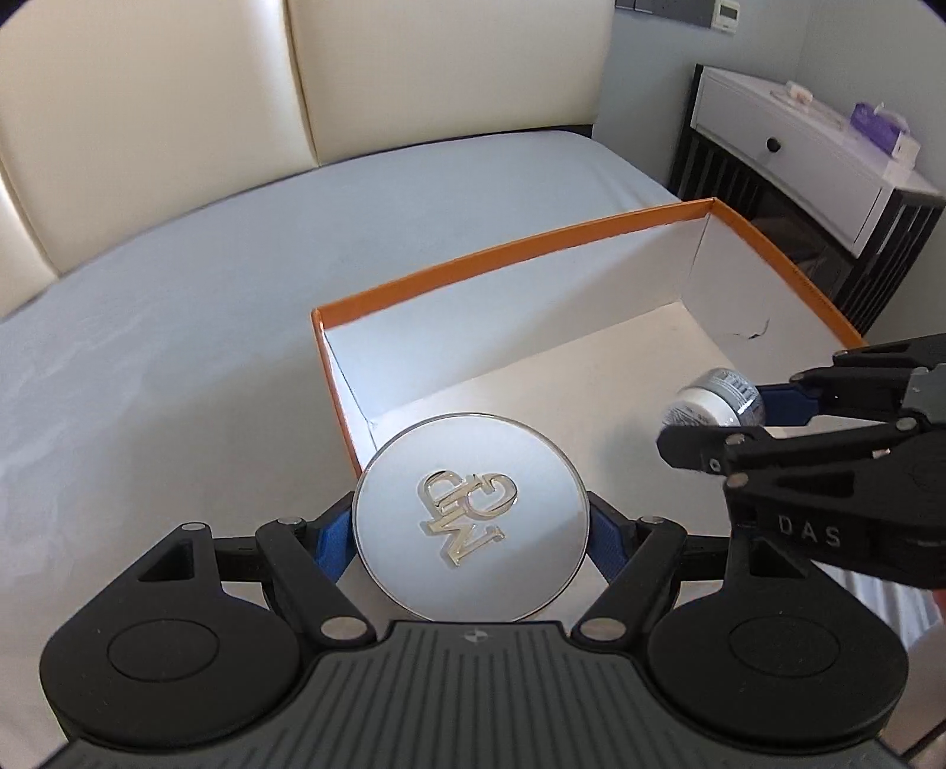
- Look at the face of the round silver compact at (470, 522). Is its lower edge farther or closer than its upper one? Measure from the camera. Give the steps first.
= Normal (right, down, forward): [0.04, -0.58, -0.82]
Result: closer
